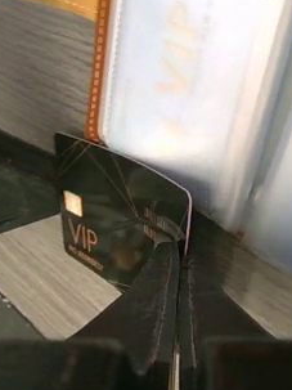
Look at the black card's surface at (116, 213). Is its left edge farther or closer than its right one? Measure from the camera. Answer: Farther.
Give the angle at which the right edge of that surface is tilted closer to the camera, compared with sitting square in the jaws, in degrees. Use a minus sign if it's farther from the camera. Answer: 45
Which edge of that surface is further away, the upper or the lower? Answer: The lower edge.
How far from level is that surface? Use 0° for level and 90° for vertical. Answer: 1 degree.
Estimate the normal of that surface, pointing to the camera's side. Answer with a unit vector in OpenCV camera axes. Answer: [-0.76, 0.22, -0.62]
